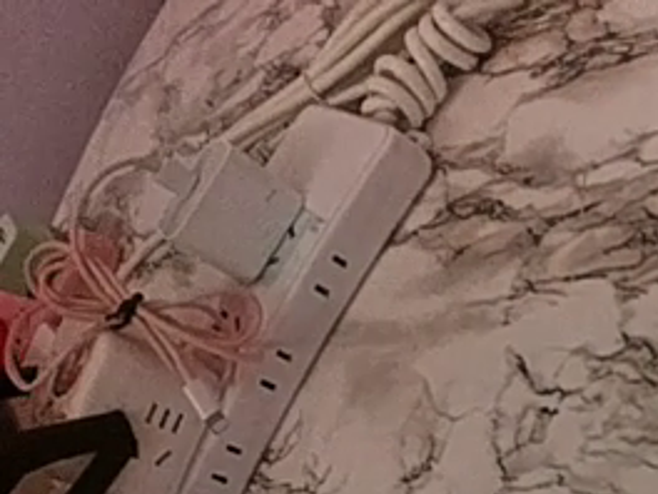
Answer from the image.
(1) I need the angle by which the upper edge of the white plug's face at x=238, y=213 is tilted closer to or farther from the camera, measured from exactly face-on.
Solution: 12 degrees closer to the camera
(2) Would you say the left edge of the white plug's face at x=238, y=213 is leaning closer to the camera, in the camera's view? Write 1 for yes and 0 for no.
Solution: 1
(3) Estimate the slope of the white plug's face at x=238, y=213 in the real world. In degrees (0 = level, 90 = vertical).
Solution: 87 degrees
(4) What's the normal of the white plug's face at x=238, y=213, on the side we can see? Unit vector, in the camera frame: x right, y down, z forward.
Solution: x=0.44, y=0.23, z=-0.87
